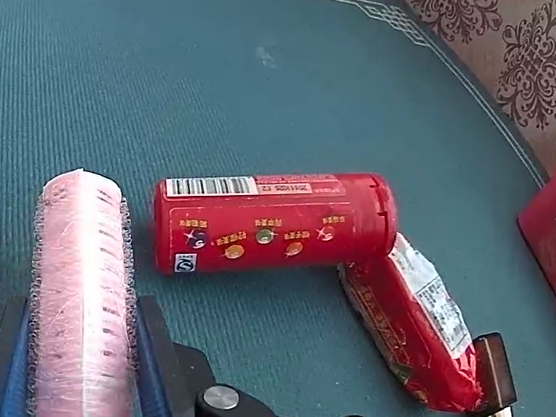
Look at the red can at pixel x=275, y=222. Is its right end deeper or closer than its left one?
deeper

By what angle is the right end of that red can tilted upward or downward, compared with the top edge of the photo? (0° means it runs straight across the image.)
3 deg upward

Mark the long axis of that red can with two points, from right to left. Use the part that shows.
x=396, y=215 and x=153, y=228

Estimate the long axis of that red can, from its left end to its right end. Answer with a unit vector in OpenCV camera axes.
(0.95, -0.04, 0.29)

